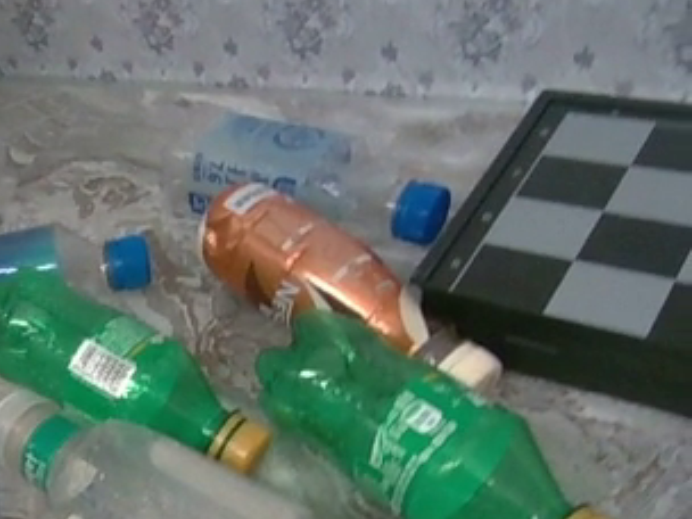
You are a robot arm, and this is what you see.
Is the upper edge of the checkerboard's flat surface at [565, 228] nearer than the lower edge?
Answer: no
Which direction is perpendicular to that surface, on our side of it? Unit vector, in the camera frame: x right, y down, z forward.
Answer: [0.00, -0.78, -0.63]
